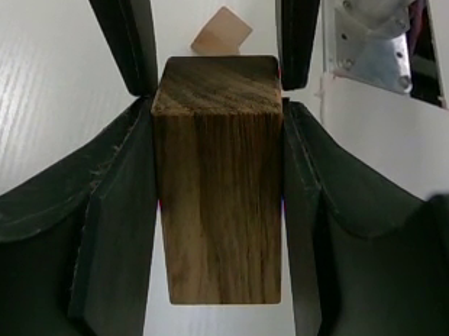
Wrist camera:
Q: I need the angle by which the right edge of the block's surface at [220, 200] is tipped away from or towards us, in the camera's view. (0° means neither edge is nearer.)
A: 3 degrees towards us
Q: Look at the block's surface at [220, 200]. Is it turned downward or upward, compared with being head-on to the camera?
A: downward
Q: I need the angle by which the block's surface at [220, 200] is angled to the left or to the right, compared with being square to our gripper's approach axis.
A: 1 degree to the left
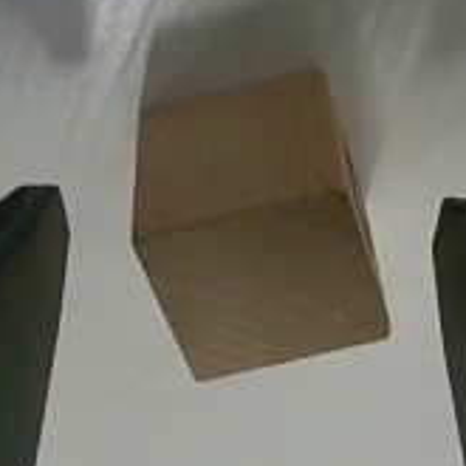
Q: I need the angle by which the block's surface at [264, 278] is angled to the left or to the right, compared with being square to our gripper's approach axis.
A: 6 degrees to the right
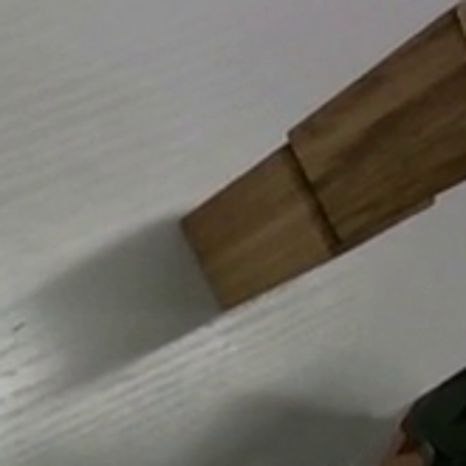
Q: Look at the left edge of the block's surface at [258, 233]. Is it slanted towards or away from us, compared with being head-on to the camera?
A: away from us
